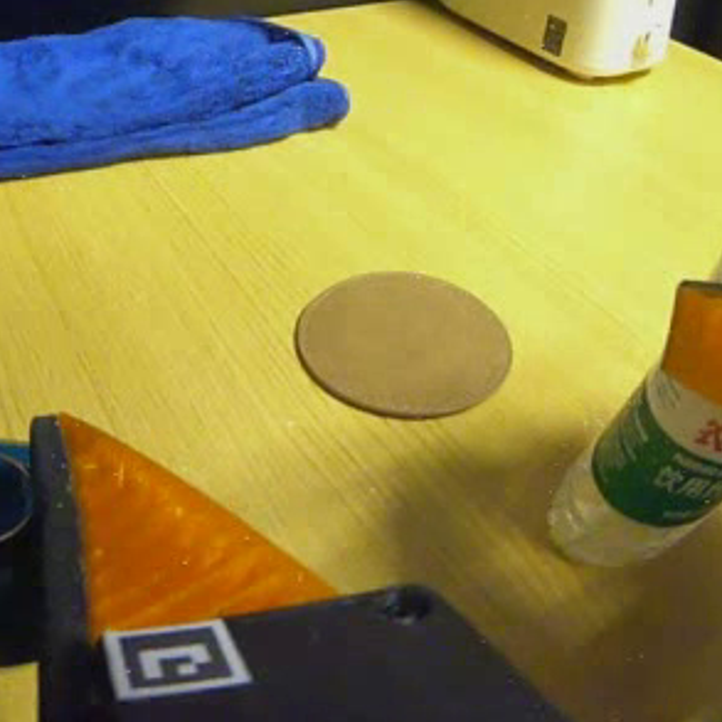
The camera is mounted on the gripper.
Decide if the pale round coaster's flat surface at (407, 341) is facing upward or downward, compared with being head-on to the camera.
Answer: Up
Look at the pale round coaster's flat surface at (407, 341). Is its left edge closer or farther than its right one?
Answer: Closer
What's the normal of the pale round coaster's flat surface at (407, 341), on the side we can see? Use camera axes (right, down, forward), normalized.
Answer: x=0.21, y=-0.67, z=-0.71
